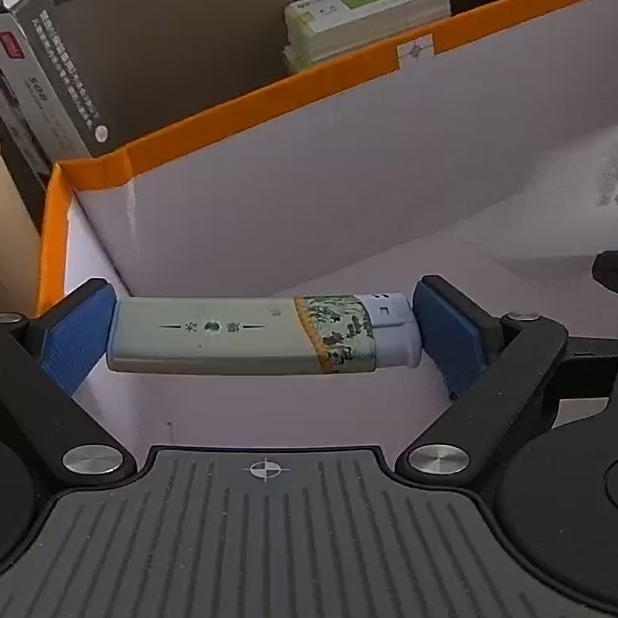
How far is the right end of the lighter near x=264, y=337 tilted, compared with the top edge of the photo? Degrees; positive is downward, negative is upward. -2
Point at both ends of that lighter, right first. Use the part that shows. x=422, y=327 and x=105, y=338
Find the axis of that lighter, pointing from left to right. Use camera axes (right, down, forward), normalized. (1.00, -0.05, 0.06)
